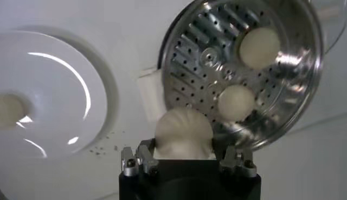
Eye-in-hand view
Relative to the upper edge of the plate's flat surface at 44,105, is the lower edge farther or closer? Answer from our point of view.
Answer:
farther
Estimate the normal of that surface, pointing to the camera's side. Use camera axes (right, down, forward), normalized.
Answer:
[0.14, 0.30, -0.94]
